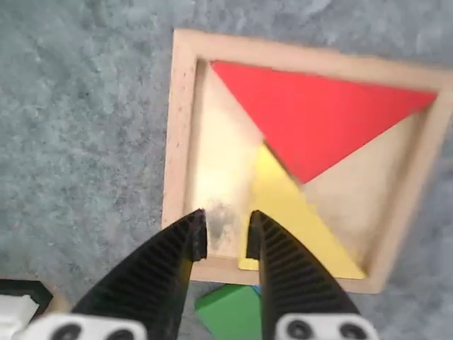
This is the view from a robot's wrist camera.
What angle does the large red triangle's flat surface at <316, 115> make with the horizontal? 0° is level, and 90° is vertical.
1°

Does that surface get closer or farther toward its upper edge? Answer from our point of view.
Closer

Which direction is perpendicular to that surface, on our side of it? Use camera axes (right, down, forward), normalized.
(0.05, 0.37, -0.93)

